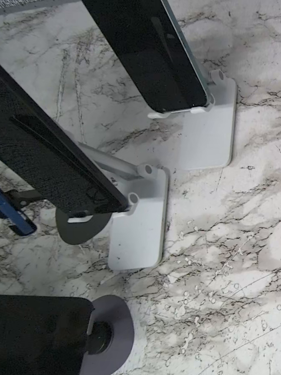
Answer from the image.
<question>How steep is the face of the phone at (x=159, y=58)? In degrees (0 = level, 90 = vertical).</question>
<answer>58°.</answer>
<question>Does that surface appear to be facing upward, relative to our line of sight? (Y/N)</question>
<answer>N</answer>
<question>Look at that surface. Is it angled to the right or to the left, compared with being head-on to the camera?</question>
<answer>To the left.</answer>
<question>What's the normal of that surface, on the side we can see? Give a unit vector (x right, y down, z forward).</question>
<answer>x=-0.51, y=0.61, z=-0.61</answer>
